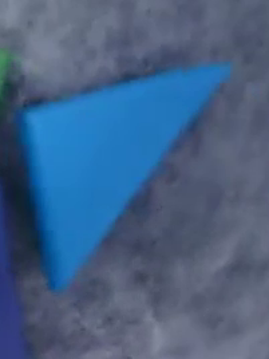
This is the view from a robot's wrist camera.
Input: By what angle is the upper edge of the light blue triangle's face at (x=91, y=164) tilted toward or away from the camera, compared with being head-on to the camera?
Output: toward by 10°
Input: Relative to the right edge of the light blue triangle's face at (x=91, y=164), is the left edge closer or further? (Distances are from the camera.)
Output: closer
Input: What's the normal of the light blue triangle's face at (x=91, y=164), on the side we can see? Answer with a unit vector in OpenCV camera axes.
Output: x=0.42, y=0.18, z=-0.89
